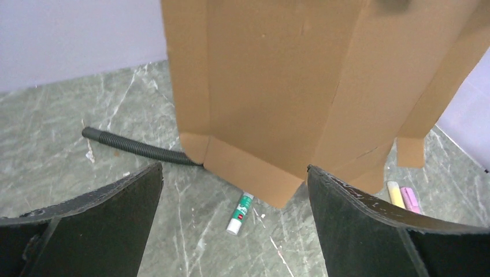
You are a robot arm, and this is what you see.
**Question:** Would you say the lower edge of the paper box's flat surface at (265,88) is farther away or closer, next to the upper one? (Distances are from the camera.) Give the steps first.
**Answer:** Normal (right, down, forward): x=-0.49, y=0.53, z=-0.69
Result: Farther away

